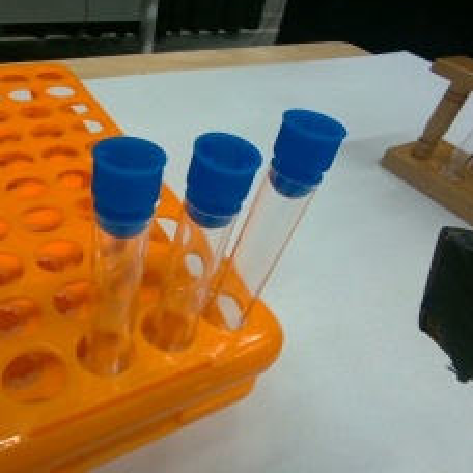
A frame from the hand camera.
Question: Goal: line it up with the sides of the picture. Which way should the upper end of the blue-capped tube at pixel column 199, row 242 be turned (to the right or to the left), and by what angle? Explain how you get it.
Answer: Ends: upper column 233, row 135; lower column 166, row 350
Result: Turn it 17 degrees to the left.

